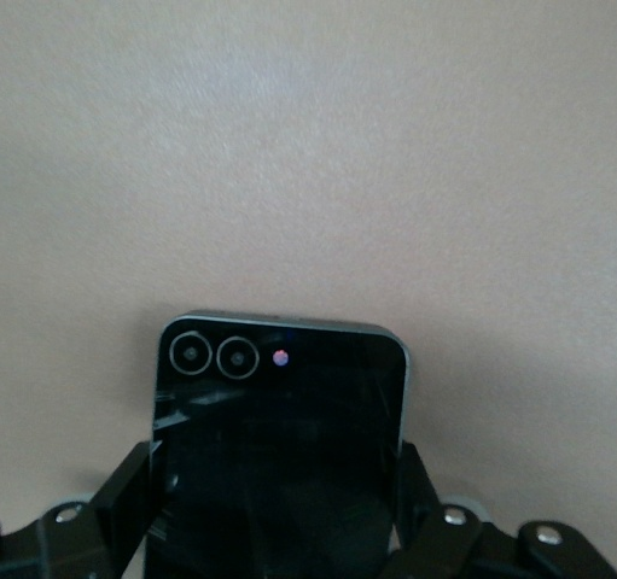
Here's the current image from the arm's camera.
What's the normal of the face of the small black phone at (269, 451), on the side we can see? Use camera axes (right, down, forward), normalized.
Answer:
[0.03, 0.05, -1.00]
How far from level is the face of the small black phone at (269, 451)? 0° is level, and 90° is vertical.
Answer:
3°.
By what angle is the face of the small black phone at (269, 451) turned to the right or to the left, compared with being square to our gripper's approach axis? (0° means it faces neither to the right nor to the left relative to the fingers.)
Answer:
Right by 1°.
